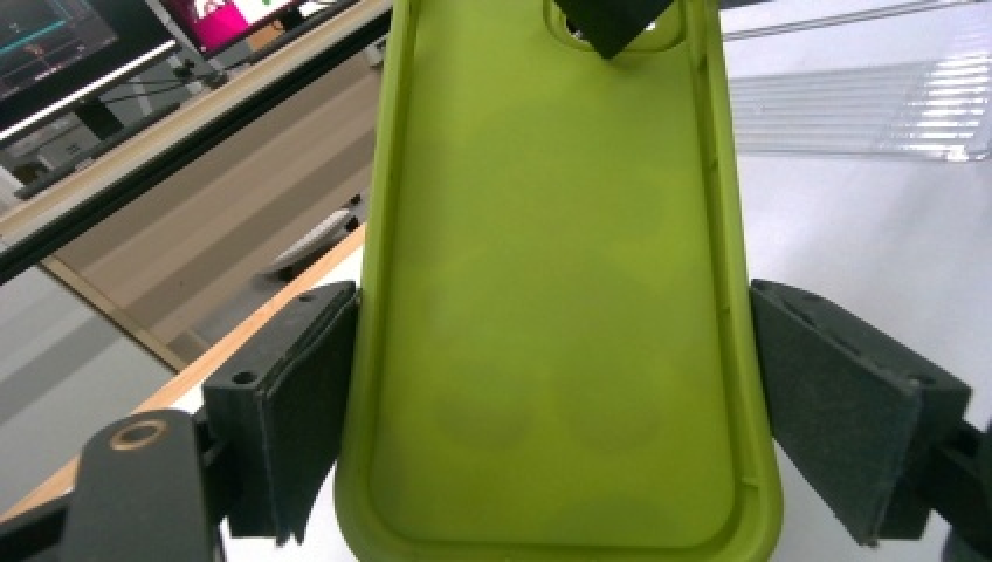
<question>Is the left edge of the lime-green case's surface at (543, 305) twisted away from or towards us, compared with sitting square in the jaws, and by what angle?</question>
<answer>Away by 1°.</answer>
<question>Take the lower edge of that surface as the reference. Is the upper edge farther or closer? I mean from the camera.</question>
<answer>Farther.</answer>
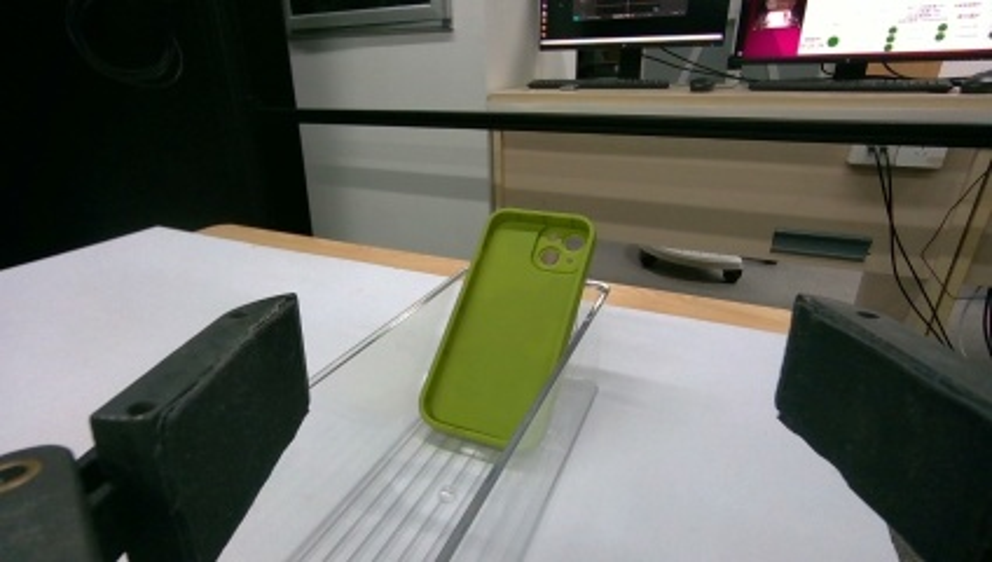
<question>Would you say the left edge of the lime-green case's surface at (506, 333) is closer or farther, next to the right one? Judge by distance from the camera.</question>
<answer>Farther.</answer>
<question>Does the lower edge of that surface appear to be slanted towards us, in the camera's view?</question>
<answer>Yes.</answer>
